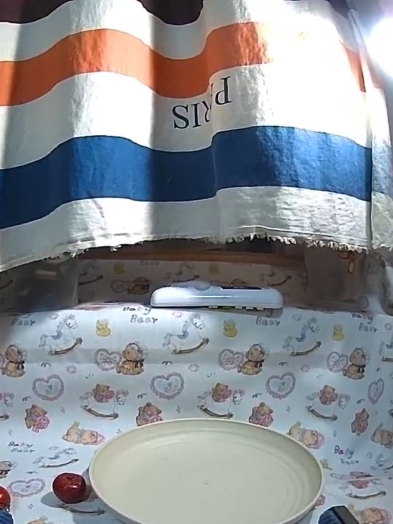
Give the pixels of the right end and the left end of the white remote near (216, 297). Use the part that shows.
(283, 300) and (149, 296)
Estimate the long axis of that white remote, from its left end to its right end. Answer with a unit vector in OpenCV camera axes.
x=1.00, y=0.01, z=-0.03
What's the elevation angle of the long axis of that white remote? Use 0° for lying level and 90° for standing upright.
0 deg
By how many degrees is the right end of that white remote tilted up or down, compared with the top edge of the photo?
down by 2 deg
